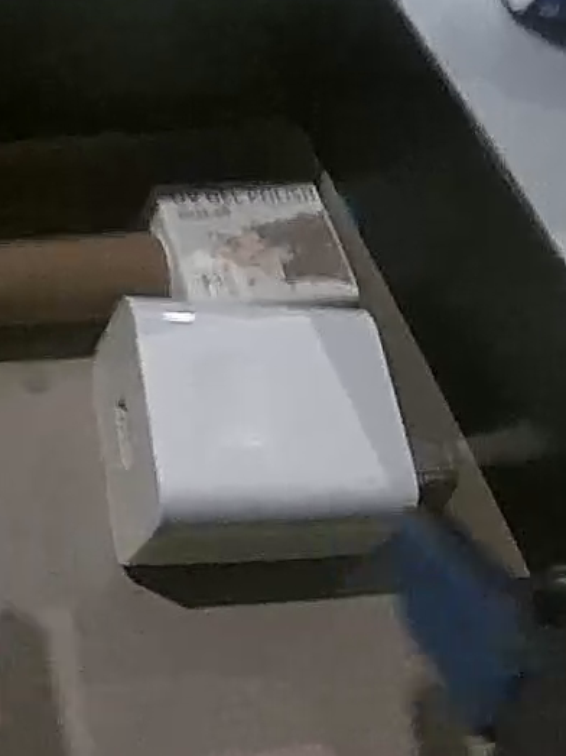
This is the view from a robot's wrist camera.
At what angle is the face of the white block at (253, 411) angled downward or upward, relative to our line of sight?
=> Up by 29 degrees
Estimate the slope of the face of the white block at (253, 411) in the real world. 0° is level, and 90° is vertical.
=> 0 degrees
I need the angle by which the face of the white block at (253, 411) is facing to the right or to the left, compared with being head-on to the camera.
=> Right by 25 degrees
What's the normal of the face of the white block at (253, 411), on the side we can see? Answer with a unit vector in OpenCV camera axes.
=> (0.39, -0.48, -0.78)
